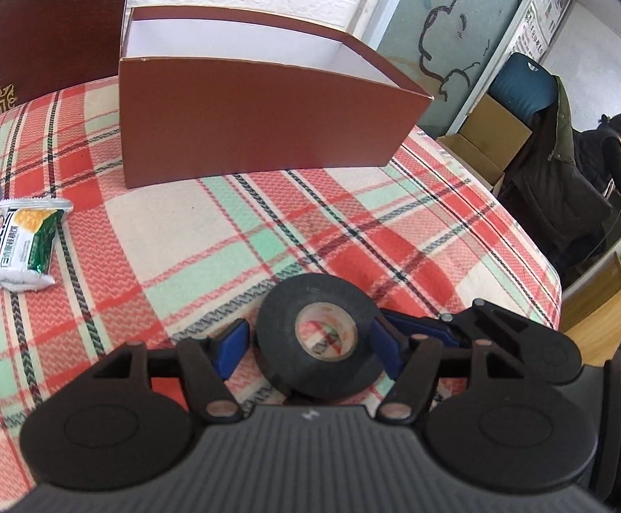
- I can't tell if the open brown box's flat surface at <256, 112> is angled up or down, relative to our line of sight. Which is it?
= Down
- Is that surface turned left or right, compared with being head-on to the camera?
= Right
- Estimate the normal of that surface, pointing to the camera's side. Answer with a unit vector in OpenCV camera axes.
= (0.41, 0.85, -0.32)
